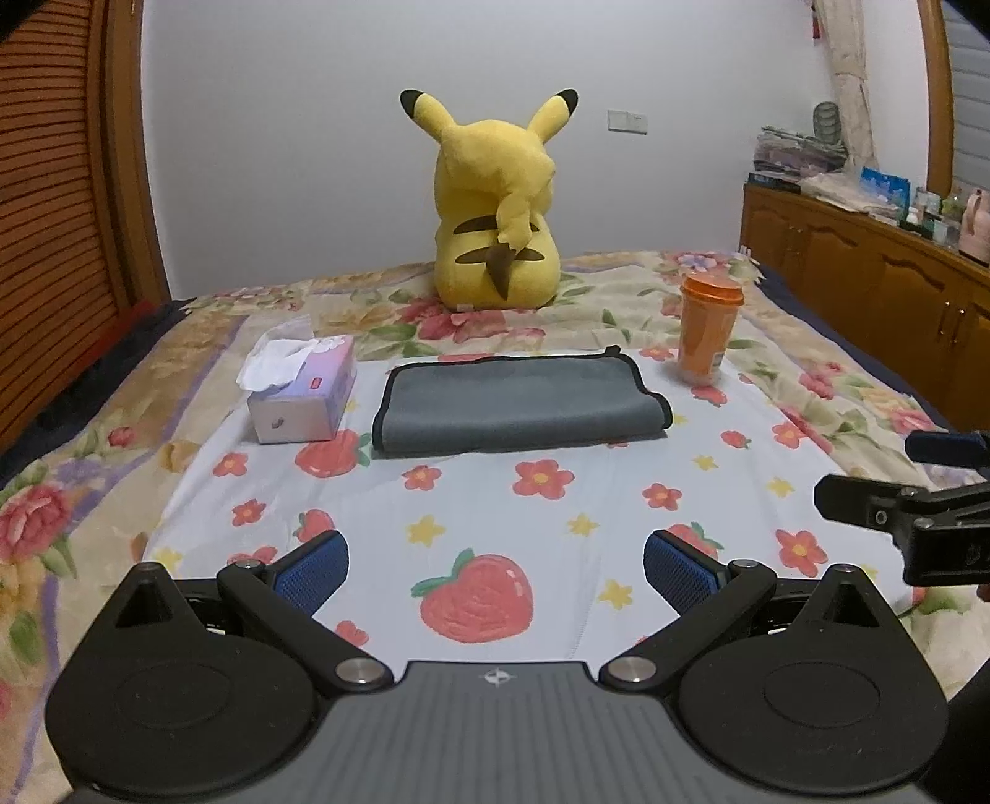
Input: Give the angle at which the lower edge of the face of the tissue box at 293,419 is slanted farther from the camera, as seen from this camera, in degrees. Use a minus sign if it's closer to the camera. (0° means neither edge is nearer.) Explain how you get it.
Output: Normal (right, down, forward): x=0.09, y=0.47, z=-0.88
Result: 31
